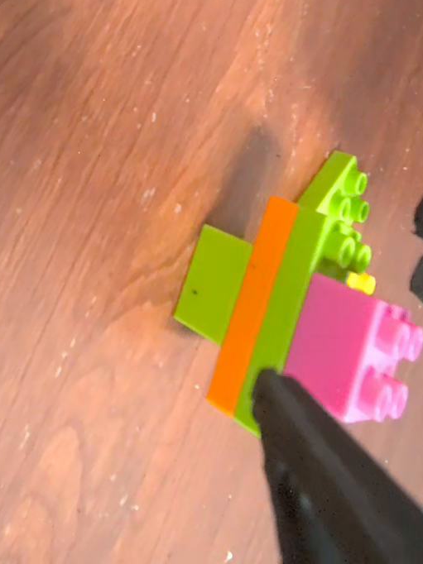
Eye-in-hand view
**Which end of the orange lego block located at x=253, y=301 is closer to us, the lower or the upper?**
the upper end

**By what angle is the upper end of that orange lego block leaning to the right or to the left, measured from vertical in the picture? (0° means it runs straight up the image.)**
18° to the right

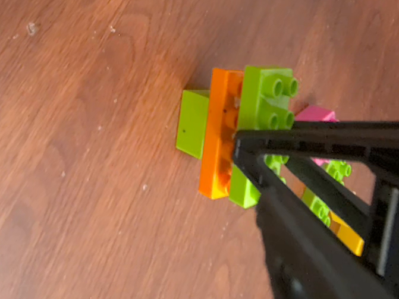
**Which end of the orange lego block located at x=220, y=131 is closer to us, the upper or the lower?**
the upper end

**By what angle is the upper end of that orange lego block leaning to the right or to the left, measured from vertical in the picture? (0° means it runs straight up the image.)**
6° to the right

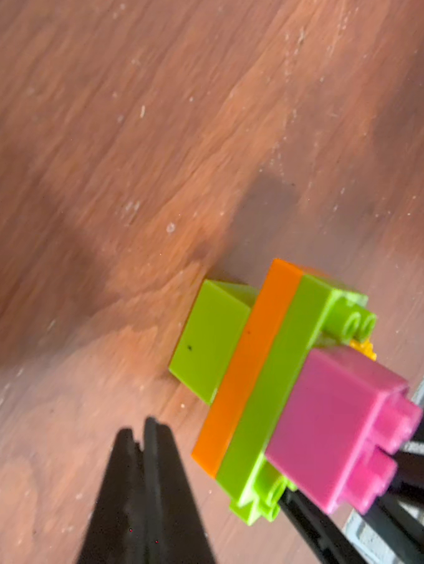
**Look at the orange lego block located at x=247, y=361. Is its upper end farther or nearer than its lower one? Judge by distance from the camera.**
nearer

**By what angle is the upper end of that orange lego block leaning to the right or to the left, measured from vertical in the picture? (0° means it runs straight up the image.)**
23° to the right

